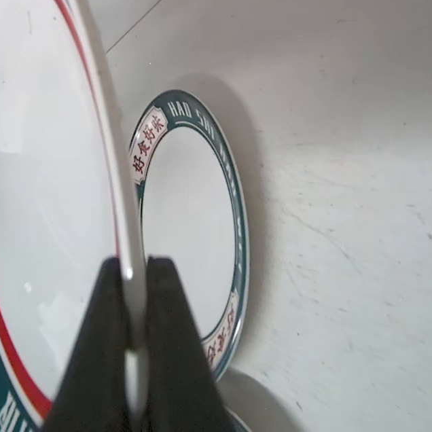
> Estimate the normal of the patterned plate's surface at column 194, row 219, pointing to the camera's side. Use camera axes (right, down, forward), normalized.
(-0.83, 0.04, -0.56)
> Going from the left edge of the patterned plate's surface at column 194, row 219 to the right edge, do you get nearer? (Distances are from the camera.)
yes
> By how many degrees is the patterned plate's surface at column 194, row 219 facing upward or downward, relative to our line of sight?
4° downward
